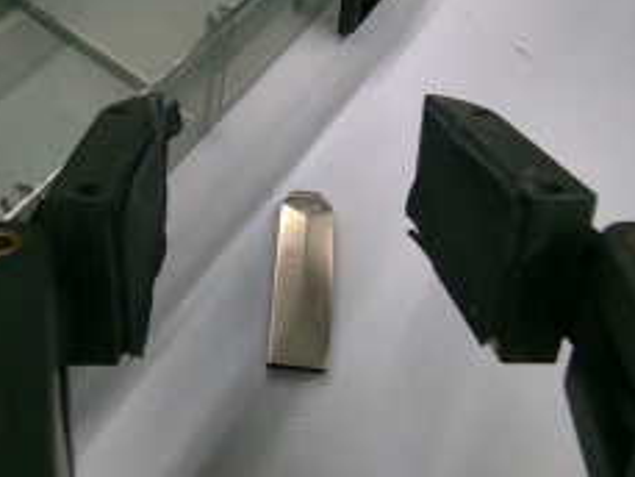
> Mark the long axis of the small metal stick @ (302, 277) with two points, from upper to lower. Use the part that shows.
(304, 192) and (299, 368)
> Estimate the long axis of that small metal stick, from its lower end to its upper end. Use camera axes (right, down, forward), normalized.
x=0.02, y=-0.93, z=0.36
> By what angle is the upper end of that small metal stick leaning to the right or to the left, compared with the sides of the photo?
2 deg right.
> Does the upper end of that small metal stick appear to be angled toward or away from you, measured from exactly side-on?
Away.
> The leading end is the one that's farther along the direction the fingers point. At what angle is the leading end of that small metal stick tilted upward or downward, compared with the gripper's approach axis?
43 deg up.
